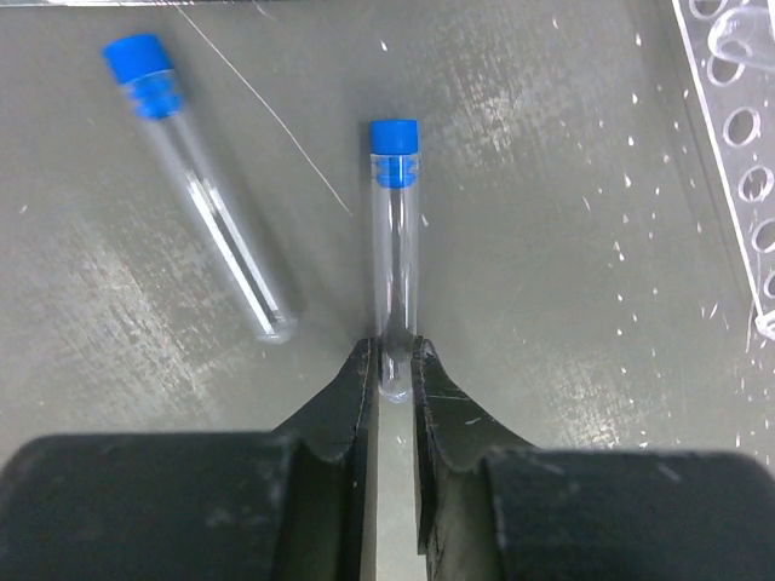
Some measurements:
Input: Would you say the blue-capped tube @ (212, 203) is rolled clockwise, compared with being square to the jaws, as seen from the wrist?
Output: no
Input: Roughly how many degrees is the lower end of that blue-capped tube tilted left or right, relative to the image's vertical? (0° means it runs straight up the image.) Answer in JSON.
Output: {"direction": "right", "degrees": 29}
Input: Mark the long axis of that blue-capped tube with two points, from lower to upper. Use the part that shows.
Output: (287, 339) and (122, 38)
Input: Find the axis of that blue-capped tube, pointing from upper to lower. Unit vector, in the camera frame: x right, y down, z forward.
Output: x=0.37, y=0.85, z=0.37
